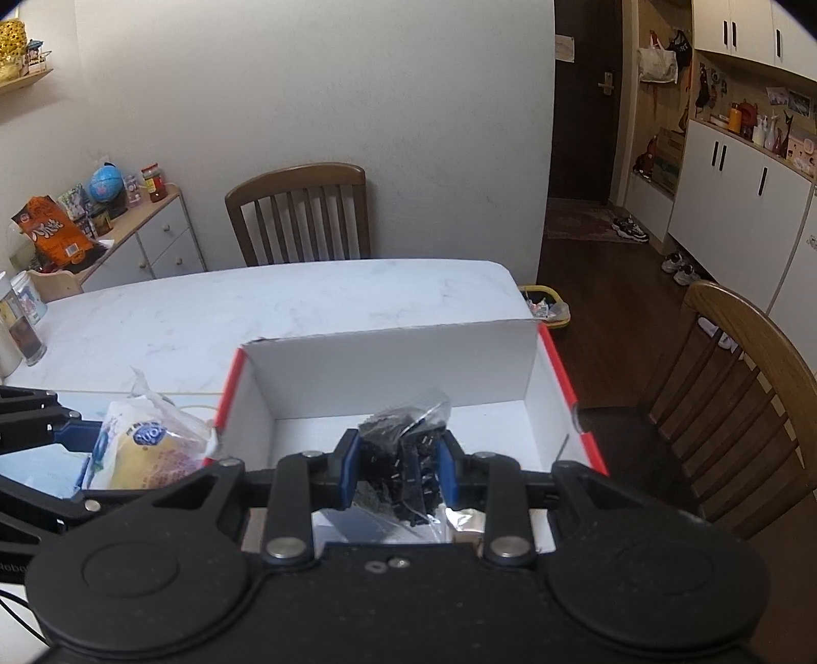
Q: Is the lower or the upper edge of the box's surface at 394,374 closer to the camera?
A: upper
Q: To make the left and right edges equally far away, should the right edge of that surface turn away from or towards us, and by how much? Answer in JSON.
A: {"turn": "towards", "degrees": 3}
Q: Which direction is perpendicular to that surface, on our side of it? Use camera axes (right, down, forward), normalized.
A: x=0.06, y=0.60, z=-0.80
